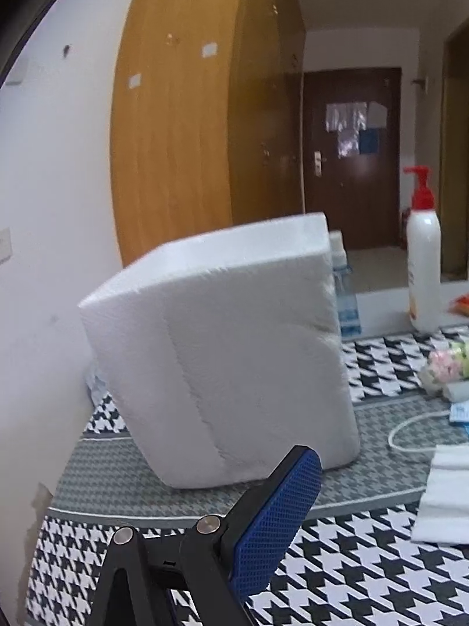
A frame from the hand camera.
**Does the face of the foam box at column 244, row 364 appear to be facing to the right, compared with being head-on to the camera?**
No.

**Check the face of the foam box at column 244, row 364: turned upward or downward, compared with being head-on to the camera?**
Down.

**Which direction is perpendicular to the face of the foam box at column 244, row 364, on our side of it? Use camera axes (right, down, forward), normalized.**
x=-0.18, y=0.38, z=-0.91

